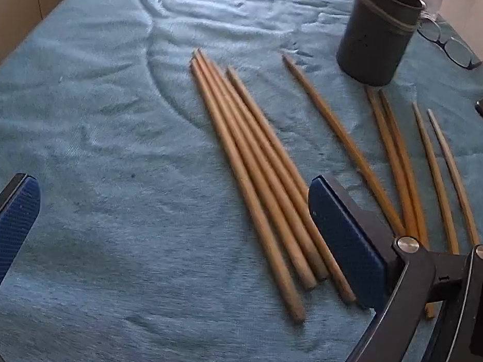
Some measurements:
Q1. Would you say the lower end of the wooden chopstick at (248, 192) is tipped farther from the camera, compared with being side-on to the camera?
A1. no

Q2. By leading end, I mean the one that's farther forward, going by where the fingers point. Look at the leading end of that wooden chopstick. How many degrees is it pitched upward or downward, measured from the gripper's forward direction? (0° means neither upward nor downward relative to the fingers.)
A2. 23° upward

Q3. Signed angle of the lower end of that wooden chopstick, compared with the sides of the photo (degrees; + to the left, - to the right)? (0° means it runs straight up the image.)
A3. -22

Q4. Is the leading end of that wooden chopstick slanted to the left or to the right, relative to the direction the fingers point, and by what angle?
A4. 12° to the left

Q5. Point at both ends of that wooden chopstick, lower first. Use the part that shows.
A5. (299, 323) and (191, 60)

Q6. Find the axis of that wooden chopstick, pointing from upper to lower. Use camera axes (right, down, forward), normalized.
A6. [0.34, 0.81, -0.49]

